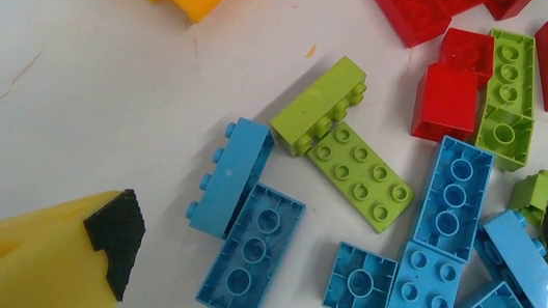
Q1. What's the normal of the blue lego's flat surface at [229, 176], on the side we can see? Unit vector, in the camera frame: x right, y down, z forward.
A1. (-0.12, -0.26, -0.96)

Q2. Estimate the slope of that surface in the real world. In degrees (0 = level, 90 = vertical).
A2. 2 degrees

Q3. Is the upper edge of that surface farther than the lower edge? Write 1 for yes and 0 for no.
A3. 1

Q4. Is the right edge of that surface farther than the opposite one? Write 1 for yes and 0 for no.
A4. 0

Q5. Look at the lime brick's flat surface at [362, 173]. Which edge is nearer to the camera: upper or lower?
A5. lower

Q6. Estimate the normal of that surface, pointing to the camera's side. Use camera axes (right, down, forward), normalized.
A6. (-0.11, -0.25, -0.96)

